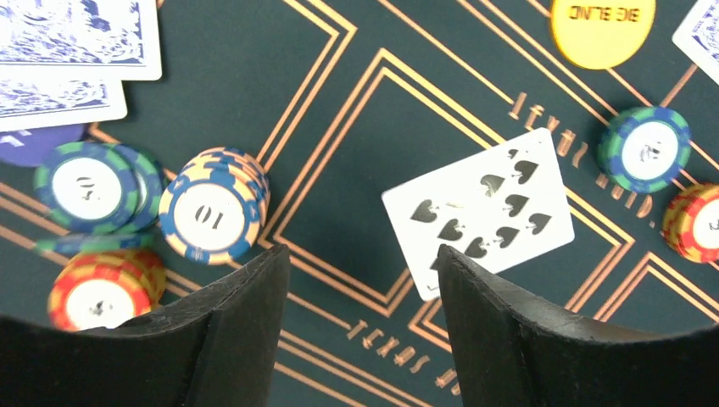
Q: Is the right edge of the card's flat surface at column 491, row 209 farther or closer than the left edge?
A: Farther
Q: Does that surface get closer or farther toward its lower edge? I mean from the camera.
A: Farther
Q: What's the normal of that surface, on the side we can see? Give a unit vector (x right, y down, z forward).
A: x=0.08, y=0.23, z=-0.97
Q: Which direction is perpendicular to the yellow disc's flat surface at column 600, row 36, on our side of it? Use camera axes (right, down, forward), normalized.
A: x=0.05, y=0.23, z=-0.97
